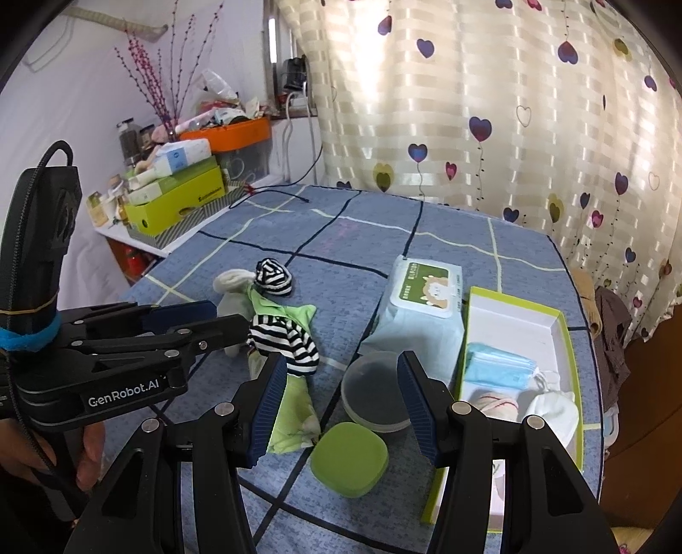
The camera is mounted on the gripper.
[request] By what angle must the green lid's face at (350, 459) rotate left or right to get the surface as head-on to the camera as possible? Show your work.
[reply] Normal (right, down, forward): (-0.05, -0.76, -0.65)
Result: Turn it right by 1°.
